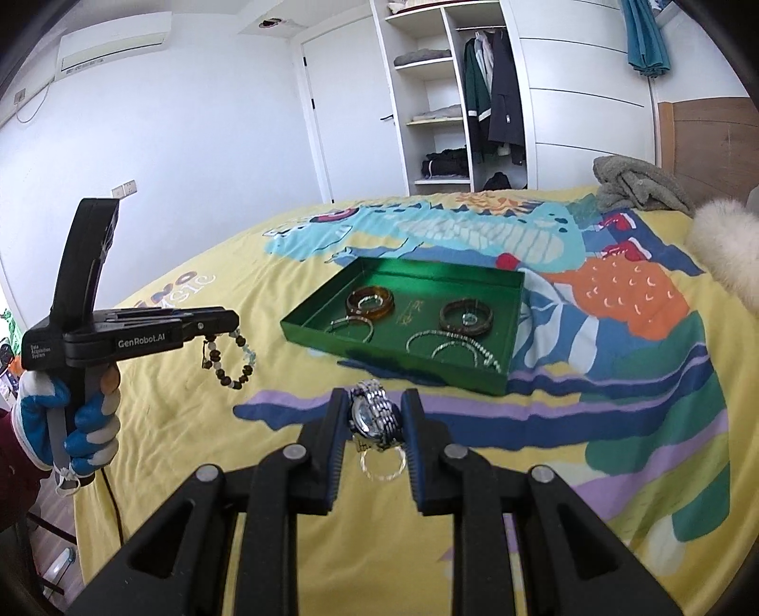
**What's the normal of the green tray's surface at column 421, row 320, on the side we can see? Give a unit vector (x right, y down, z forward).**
x=-0.15, y=-0.83, z=-0.54

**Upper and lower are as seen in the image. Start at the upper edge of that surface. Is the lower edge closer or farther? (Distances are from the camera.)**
closer

